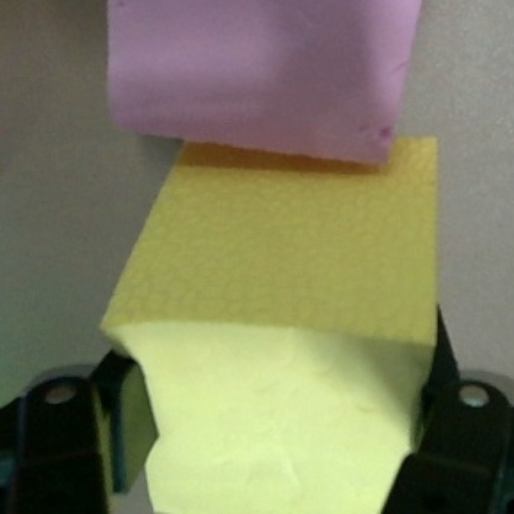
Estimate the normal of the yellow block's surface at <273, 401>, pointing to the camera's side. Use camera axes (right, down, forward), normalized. (-0.16, 0.68, -0.72)
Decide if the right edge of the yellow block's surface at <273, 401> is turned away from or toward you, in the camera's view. toward
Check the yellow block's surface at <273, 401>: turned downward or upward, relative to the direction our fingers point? down
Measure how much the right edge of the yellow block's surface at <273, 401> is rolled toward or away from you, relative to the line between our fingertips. 4 degrees toward
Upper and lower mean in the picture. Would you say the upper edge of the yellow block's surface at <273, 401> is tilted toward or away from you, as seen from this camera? toward
